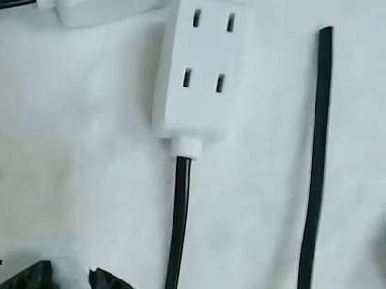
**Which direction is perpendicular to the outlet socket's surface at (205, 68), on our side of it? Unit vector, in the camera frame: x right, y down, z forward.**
[0.24, -0.15, -0.96]

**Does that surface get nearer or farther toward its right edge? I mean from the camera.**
Farther

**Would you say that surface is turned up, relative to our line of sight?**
Yes

